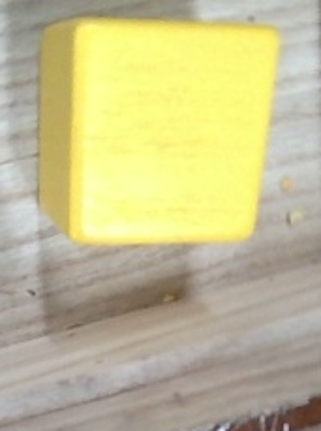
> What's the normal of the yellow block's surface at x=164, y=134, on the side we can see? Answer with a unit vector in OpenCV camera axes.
[0.28, 0.12, -0.95]
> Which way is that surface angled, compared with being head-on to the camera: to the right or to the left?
Right
